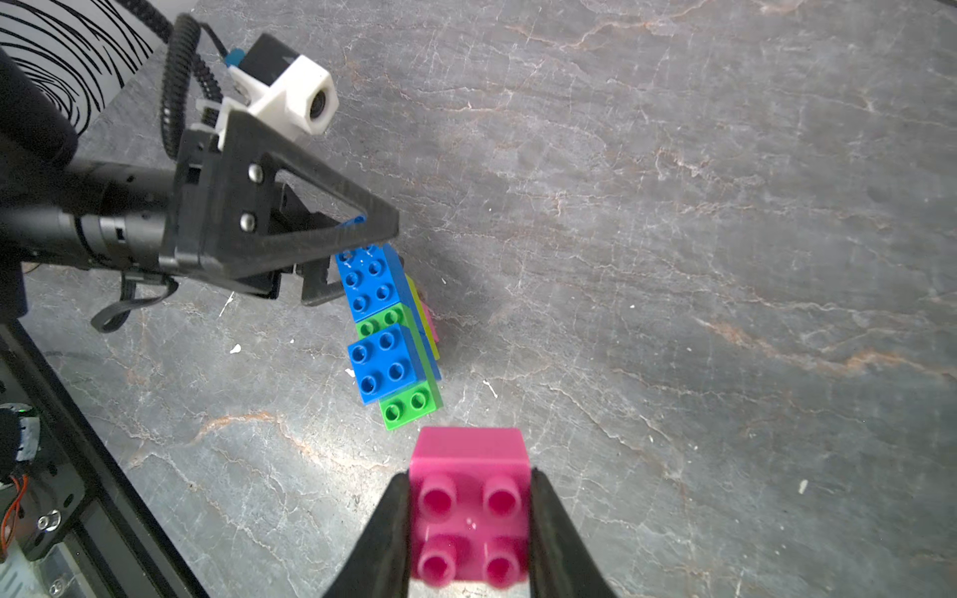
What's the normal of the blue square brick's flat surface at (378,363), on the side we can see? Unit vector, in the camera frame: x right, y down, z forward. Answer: x=-0.13, y=-0.23, z=-0.96
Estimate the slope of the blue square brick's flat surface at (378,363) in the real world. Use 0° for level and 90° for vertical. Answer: 1°
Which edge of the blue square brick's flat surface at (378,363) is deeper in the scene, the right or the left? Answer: left
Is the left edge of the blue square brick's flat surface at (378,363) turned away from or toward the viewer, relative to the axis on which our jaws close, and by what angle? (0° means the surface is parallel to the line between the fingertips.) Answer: 9° away
